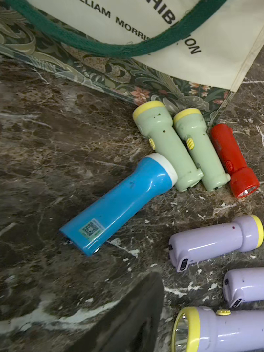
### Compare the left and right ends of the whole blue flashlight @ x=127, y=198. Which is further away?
right

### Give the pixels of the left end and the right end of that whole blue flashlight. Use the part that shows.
x=74, y=245 and x=168, y=161

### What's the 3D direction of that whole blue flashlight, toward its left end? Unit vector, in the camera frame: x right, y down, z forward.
[-0.72, 0.64, -0.27]

